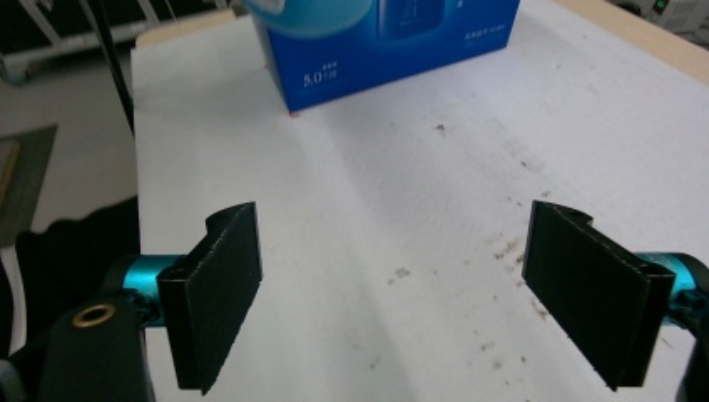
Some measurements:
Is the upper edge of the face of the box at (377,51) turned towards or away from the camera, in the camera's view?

towards

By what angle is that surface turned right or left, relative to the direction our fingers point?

right by 26 degrees

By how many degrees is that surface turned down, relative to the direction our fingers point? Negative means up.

33

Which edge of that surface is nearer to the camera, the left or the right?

left

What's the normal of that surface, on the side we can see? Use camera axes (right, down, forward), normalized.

x=0.38, y=0.72, z=-0.58

